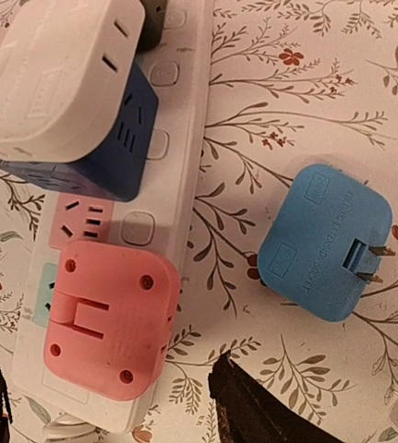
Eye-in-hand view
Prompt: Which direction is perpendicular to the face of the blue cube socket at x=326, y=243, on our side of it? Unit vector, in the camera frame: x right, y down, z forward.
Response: [-0.17, -0.16, -0.97]

